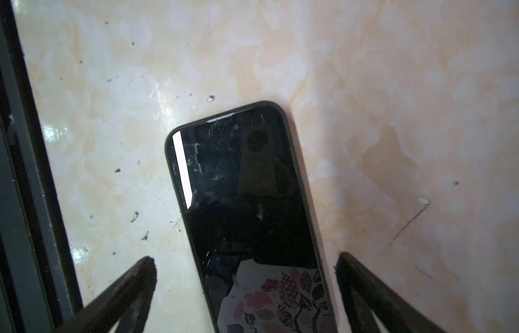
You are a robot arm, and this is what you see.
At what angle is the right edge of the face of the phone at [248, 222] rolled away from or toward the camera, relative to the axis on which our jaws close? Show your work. Normal (right, down, forward): (0.01, 0.14, -0.99)
Line between the fingertips: (1.00, -0.01, 0.09)
Result: 4° toward
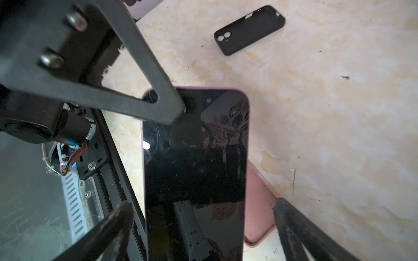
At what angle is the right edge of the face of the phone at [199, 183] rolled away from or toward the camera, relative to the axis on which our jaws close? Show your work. Normal (right, down, forward): (0.17, 0.17, -0.97)
Line between the fingertips: (1.00, 0.00, 0.05)
Result: 7° away
